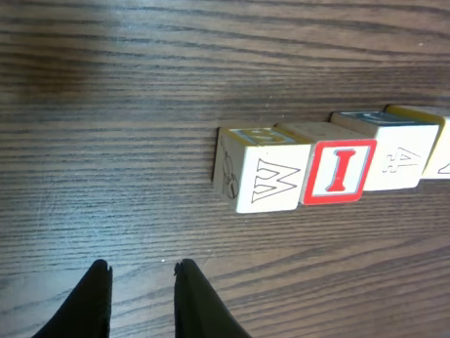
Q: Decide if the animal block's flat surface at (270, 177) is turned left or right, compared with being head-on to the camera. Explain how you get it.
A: Normal (right, down, forward): x=0.38, y=0.36, z=-0.85
Result: right
